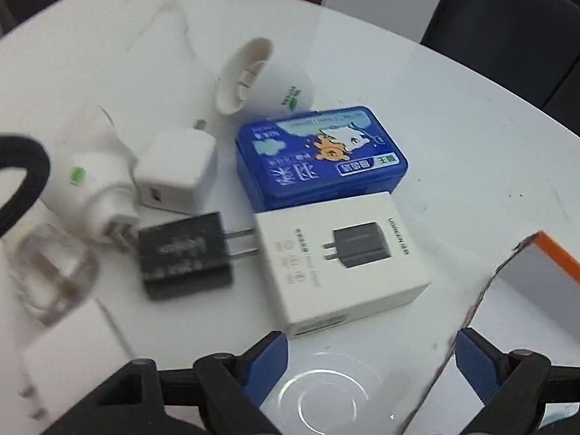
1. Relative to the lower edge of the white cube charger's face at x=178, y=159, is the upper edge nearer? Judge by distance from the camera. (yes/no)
no
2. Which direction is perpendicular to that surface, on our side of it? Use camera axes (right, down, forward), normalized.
x=0.11, y=-0.57, z=-0.81
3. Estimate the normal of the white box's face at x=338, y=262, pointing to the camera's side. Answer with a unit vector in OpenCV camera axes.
x=0.10, y=-0.56, z=-0.82
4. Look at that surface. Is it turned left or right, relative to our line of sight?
right
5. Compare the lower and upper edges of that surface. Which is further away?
upper
